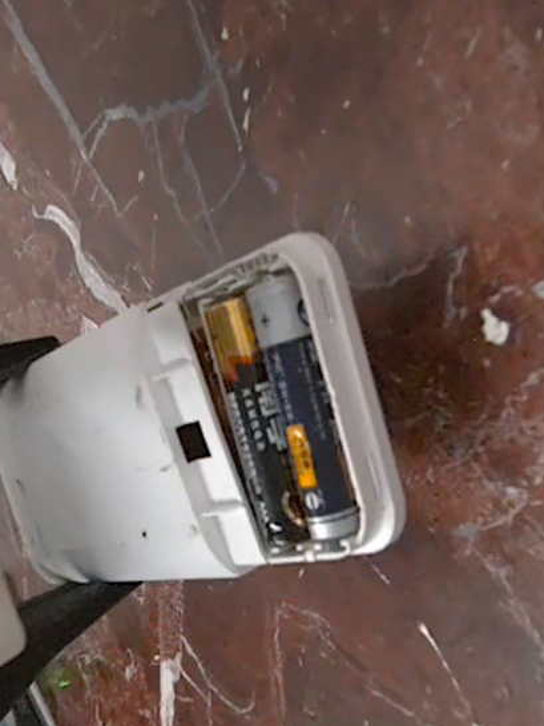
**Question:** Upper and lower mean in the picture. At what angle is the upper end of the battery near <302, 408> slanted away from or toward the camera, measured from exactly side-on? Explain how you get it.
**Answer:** Ends: upper <269, 275>; lower <335, 542>
Axis, lower to upper (right, down, forward): [-0.26, -0.97, -0.02]
Result: toward by 5 deg

